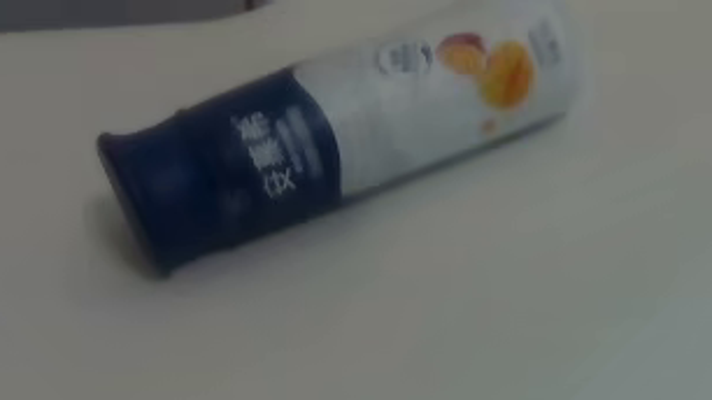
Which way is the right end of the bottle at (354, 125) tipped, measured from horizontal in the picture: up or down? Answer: Up.
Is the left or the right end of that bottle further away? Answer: The right end.
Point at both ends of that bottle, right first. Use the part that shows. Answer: (574, 35) and (126, 216)
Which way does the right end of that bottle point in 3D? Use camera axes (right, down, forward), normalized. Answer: (0.90, -0.40, 0.19)
